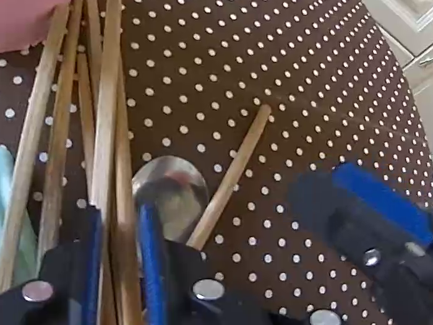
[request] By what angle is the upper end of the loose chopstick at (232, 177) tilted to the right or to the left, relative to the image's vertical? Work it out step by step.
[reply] Ends: upper (268, 105); lower (192, 247)
Result: 28 degrees right.
